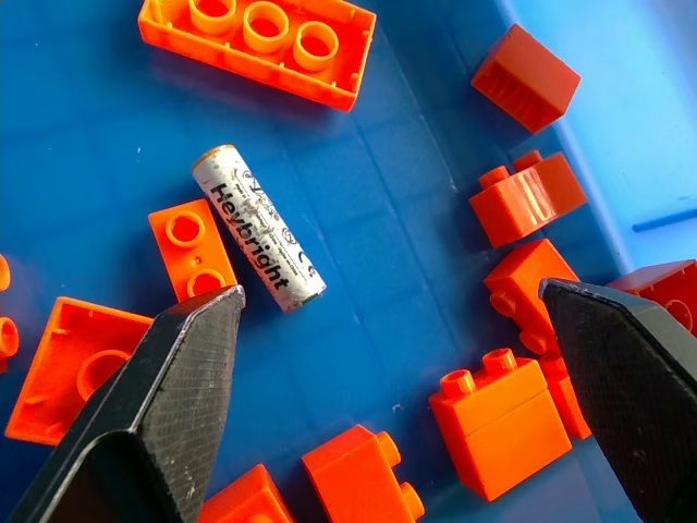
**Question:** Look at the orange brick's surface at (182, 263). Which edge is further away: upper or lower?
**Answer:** The upper edge.

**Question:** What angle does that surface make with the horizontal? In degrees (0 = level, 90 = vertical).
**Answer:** 0 deg.

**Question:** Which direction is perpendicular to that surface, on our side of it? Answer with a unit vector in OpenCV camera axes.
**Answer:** [0.27, -0.15, -0.95]

